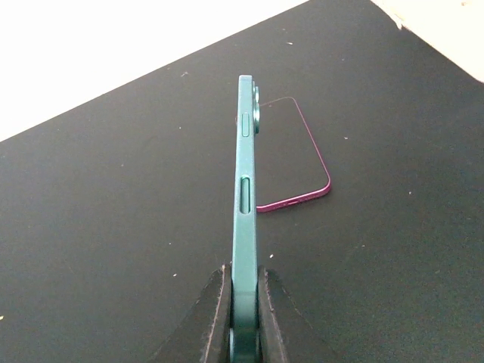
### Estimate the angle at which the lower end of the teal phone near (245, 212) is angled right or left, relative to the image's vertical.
1 deg left.

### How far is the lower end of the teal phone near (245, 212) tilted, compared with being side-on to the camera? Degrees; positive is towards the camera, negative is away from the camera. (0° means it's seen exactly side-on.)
47

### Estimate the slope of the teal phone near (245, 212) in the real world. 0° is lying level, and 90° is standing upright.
1 deg.

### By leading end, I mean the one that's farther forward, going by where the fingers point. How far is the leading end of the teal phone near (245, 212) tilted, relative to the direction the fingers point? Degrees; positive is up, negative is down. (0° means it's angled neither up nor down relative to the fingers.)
22

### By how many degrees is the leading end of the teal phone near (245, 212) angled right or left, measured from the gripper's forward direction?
1 deg right.

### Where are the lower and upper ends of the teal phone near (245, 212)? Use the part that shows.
(241, 361) and (248, 75)

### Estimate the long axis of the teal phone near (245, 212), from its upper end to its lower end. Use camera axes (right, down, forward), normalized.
x=-0.02, y=0.73, z=-0.68

